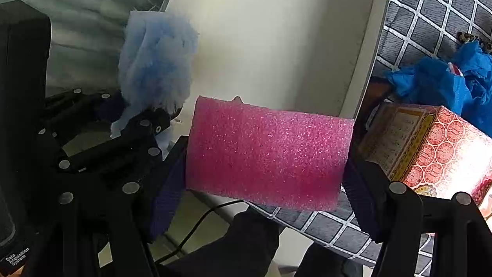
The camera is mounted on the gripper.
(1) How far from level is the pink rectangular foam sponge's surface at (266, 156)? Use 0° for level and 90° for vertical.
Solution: 13 deg
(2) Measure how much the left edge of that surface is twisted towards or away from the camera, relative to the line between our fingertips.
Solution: Away by 4 deg
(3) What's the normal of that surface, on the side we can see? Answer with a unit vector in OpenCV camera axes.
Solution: x=-0.14, y=0.02, z=-0.99
